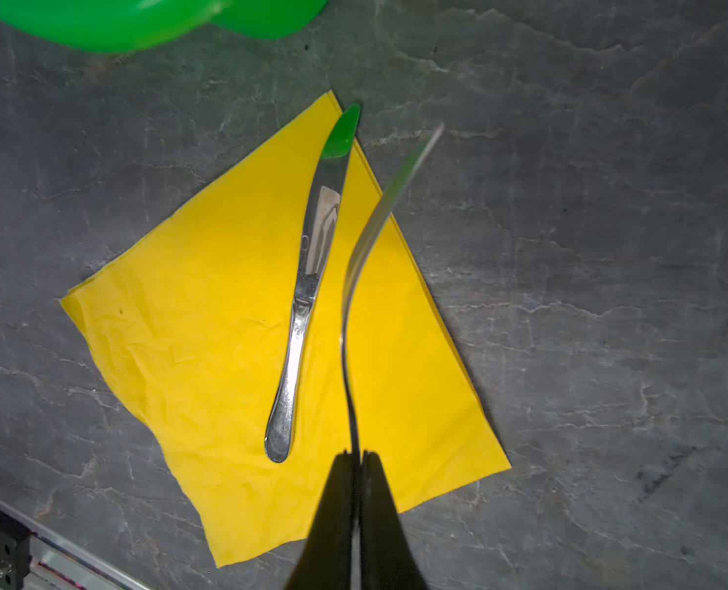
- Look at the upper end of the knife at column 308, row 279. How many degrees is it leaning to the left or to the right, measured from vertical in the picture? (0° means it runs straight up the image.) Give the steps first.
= Ends: upper column 344, row 99; lower column 272, row 461
Result: Right by 11 degrees.
